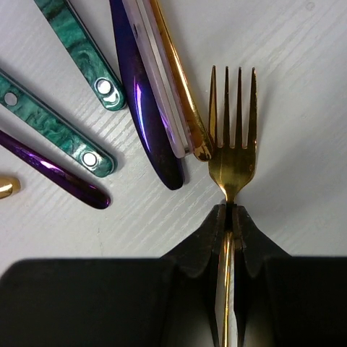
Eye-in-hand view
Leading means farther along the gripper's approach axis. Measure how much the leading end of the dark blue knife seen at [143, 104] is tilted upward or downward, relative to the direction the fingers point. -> Up by 55 degrees
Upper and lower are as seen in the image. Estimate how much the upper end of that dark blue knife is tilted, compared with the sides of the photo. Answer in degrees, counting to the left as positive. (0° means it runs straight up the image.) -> 18
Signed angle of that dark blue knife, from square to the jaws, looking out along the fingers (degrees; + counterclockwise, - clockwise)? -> 17
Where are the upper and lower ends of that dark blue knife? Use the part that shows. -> [110, 0] and [171, 191]
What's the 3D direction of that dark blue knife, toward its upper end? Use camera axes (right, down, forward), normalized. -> (-0.29, -0.94, -0.18)
